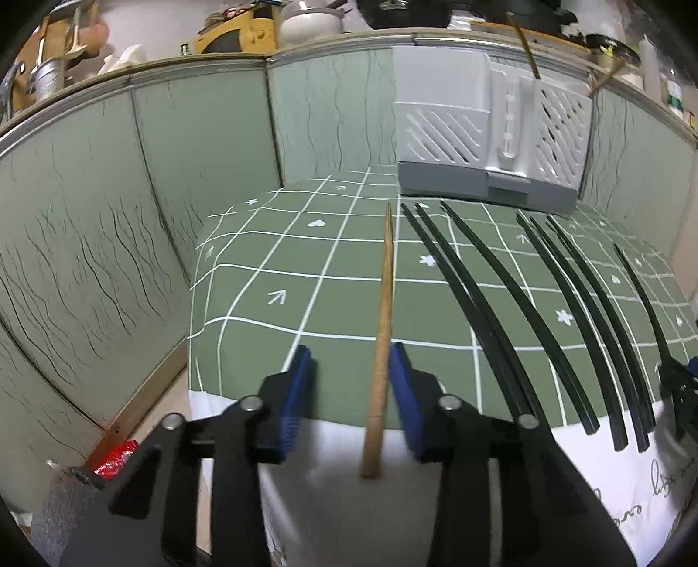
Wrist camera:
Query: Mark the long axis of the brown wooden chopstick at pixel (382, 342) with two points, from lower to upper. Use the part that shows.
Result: (368, 478) and (390, 203)
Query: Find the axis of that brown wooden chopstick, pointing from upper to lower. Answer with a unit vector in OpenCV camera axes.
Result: (-0.14, 0.64, -0.75)
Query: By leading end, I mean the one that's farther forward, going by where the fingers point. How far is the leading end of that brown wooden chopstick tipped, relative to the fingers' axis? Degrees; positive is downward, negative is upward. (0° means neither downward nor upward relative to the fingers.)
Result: -26
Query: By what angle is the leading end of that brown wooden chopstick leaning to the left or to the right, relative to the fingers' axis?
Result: to the right by 10 degrees
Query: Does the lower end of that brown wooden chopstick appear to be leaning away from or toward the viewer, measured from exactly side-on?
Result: toward the viewer
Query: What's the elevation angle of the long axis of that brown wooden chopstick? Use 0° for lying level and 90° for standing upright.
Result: 0 degrees
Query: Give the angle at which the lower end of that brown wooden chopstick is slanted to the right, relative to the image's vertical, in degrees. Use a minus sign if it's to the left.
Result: -5
